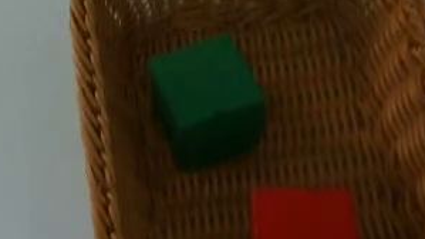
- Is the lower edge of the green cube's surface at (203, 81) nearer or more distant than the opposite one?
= Nearer
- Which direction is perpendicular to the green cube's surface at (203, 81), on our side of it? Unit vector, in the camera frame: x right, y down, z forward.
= [0.02, -0.55, -0.83]
